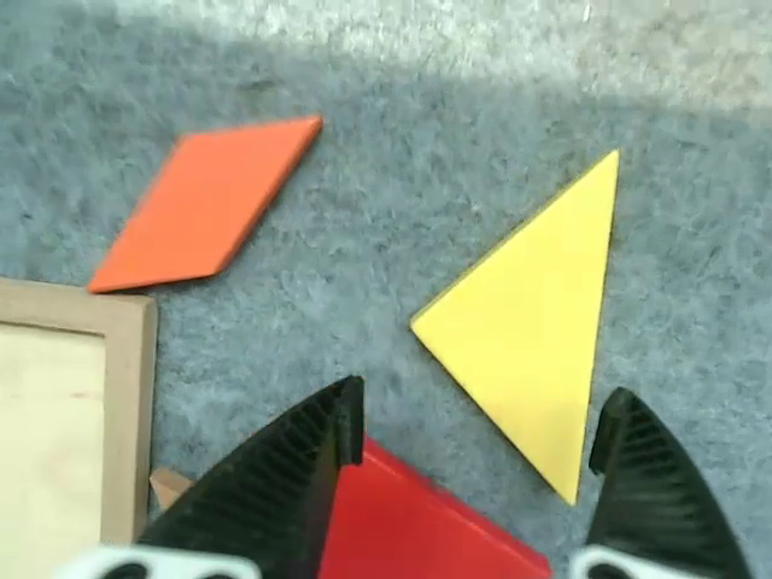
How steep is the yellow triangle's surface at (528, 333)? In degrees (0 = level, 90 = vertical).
2 degrees

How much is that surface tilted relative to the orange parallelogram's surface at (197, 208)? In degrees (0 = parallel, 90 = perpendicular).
0 degrees

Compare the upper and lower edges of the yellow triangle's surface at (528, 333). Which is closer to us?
upper

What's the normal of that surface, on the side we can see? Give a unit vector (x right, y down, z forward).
[-0.02, 0.15, -0.99]

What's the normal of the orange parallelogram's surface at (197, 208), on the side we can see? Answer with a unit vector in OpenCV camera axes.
[-0.02, 0.15, -0.99]

